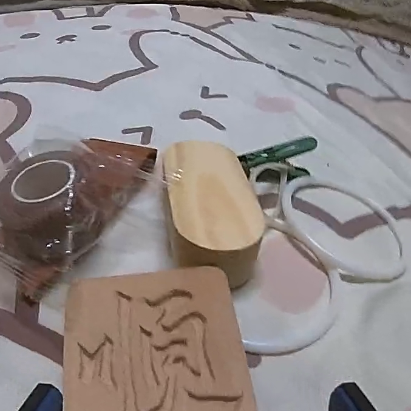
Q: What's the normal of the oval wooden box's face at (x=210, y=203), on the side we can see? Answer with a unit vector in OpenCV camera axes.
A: x=0.14, y=-0.75, z=-0.64
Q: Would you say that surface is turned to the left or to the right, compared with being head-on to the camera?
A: right
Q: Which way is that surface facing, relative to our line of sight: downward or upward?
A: up
